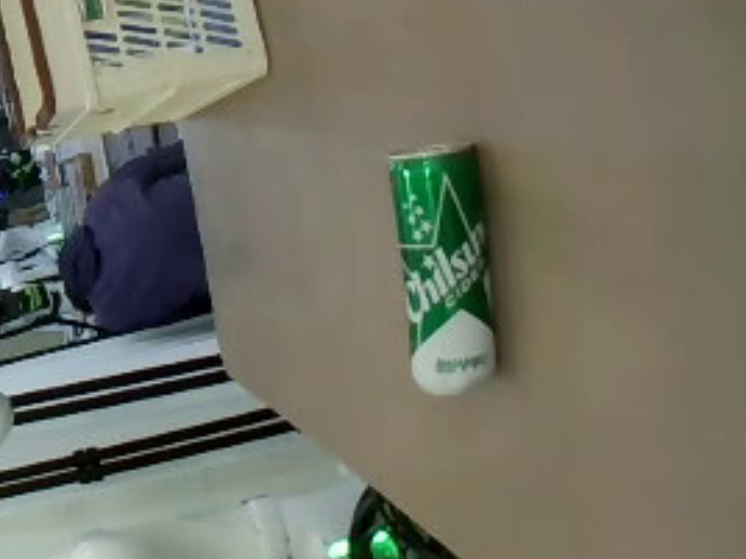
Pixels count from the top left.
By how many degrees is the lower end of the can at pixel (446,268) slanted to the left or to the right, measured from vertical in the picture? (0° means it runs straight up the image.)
7 deg right

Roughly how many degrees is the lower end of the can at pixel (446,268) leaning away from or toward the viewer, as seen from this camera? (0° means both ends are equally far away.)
8 deg away

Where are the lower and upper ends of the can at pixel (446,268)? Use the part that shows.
(458,391) and (429,147)

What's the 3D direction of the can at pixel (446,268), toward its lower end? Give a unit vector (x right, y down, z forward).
(0.12, 0.98, 0.13)

